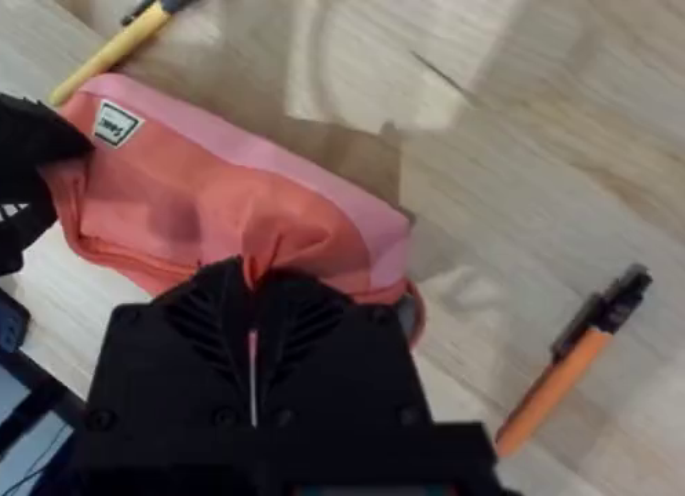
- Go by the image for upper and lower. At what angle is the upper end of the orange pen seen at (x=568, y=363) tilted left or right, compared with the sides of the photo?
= right by 38°
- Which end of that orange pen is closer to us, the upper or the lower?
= upper
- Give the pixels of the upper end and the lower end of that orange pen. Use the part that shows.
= (x=644, y=267) and (x=497, y=453)
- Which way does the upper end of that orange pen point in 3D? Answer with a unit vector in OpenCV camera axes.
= x=0.26, y=-0.79, z=-0.55
